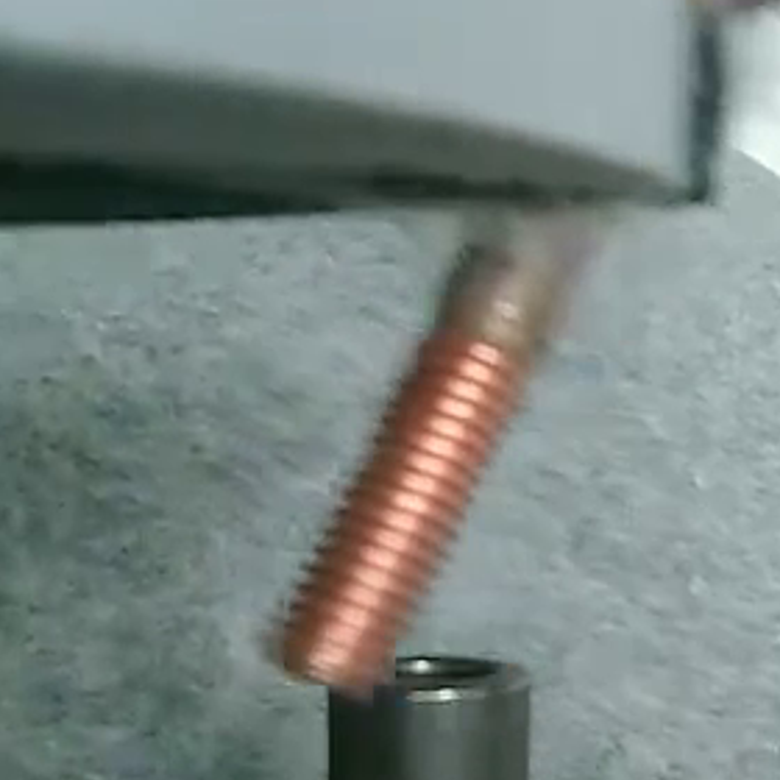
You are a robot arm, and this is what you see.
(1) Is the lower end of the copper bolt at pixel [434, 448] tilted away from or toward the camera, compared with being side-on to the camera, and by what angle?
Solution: Toward by 12°.
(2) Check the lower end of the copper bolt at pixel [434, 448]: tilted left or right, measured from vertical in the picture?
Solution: Left.
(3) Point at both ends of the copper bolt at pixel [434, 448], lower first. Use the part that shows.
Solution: [320, 687] and [552, 200]
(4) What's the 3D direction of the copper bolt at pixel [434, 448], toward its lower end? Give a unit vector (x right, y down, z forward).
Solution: (-0.43, 0.88, -0.22)
